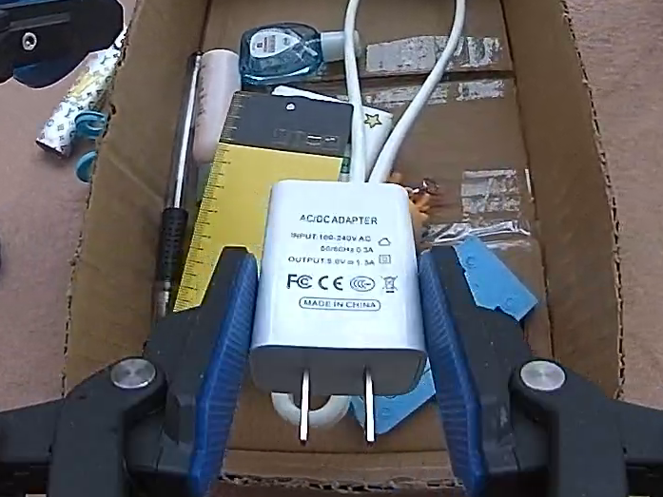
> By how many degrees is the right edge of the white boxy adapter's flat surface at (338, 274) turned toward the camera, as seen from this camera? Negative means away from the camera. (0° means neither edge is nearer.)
-2
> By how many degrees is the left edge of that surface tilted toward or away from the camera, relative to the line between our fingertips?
toward by 1°
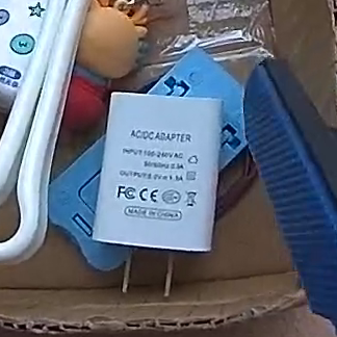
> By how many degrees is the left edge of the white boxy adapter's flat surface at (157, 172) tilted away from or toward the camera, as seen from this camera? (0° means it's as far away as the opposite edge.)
away by 5°
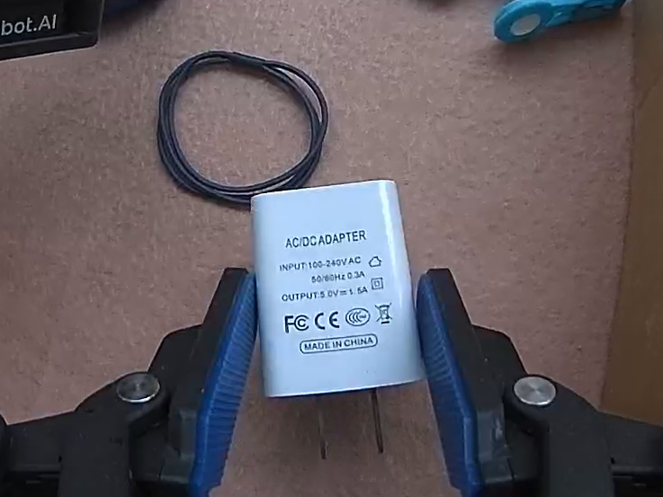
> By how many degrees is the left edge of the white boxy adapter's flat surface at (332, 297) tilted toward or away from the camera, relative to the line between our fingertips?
away by 4°
